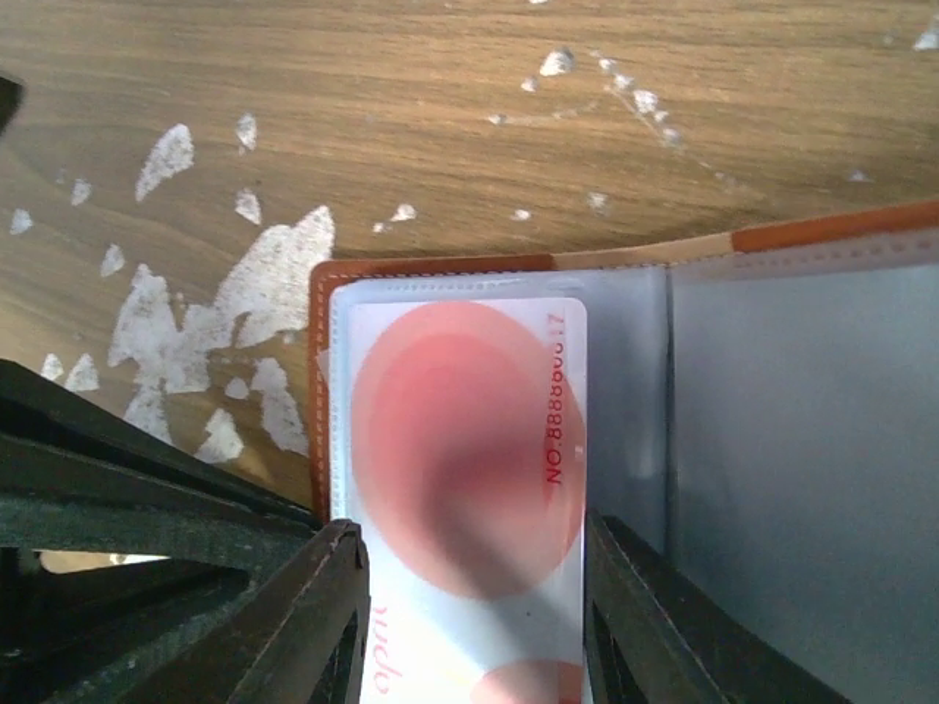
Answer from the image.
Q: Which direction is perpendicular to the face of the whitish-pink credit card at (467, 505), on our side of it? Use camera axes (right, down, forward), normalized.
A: (-0.52, 0.02, -0.85)
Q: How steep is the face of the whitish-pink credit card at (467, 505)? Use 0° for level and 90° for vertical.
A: 6°
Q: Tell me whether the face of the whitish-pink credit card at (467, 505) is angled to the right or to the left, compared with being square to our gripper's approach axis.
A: left
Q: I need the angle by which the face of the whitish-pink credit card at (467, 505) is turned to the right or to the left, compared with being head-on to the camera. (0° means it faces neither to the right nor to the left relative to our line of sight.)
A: left by 33°
